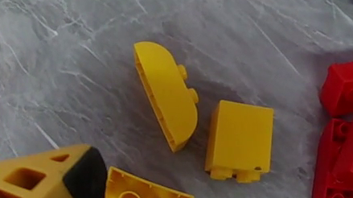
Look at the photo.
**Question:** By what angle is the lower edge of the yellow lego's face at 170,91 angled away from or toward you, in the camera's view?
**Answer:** 18° toward

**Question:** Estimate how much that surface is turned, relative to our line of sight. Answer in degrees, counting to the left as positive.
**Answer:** -3

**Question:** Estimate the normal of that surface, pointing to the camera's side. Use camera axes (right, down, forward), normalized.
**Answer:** x=0.06, y=-0.29, z=-0.96

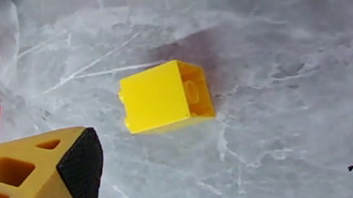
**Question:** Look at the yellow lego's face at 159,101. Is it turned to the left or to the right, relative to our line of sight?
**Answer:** left

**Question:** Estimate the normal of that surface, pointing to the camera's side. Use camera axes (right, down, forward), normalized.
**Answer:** x=-0.49, y=-0.05, z=-0.87

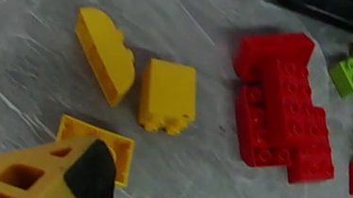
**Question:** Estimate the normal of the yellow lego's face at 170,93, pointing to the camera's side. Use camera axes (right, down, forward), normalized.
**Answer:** x=0.31, y=-0.32, z=-0.90

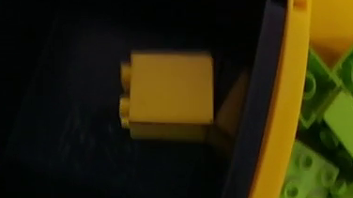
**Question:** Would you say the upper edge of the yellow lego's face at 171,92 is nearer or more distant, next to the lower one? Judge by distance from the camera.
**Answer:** more distant

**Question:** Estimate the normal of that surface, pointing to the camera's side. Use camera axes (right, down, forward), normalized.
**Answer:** x=0.11, y=-0.14, z=-0.98

